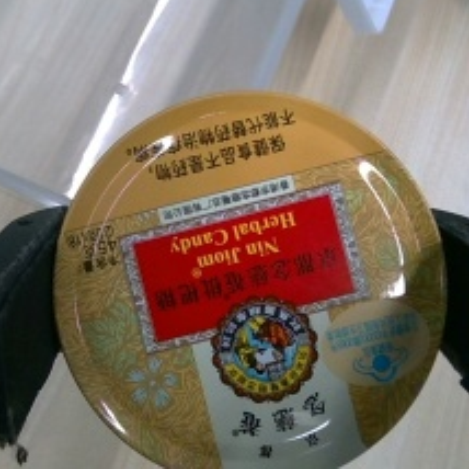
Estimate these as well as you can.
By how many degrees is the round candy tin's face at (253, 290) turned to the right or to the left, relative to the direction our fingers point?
0°
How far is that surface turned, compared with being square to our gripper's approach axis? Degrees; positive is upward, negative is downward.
20
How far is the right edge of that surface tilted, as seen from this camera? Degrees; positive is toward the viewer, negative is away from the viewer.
-6
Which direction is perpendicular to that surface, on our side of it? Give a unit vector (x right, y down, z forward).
[0.07, 0.01, -1.00]
